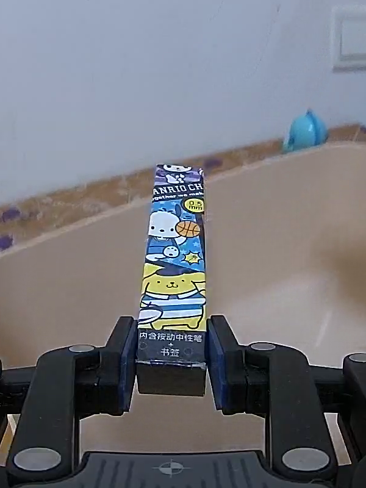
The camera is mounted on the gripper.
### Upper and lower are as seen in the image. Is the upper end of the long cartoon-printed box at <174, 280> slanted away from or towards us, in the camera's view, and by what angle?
away by 49°

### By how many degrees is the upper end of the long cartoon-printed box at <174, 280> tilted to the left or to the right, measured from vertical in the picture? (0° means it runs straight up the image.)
right by 2°

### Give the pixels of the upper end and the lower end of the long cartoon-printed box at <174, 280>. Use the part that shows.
<179, 164> and <169, 394>

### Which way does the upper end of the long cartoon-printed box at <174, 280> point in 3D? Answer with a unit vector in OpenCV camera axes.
[0.02, -0.65, 0.76]

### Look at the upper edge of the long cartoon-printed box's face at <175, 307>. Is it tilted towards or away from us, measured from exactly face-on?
away

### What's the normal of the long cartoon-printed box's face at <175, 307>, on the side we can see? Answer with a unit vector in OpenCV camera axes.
[0.01, -0.77, -0.64]

